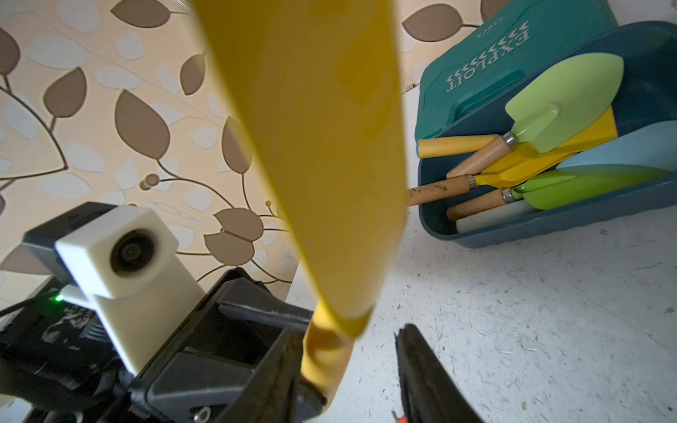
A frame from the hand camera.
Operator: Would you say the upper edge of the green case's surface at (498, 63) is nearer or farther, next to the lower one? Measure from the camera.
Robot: farther
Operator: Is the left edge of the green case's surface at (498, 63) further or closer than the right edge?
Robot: further
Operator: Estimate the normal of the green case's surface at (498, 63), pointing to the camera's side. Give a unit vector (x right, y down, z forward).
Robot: [-0.79, -0.38, -0.48]
